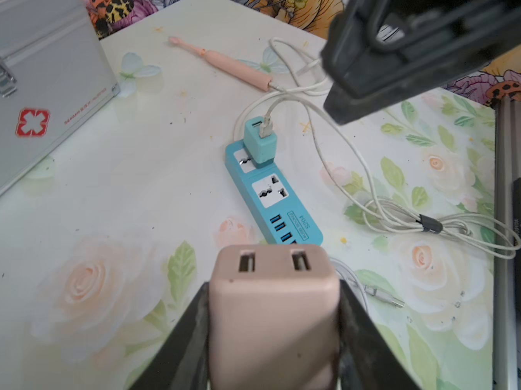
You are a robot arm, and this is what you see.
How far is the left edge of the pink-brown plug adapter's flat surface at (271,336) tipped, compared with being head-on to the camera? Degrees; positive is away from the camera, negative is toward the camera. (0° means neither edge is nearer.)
-3

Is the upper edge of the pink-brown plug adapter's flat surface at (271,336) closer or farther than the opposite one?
Closer.

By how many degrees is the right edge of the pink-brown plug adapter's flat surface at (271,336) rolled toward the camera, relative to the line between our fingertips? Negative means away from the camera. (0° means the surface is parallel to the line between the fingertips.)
-3

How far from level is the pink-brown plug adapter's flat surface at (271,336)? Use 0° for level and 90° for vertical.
43°.

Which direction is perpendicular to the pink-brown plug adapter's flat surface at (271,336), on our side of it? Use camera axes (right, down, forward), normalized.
(0.00, 0.23, -0.97)

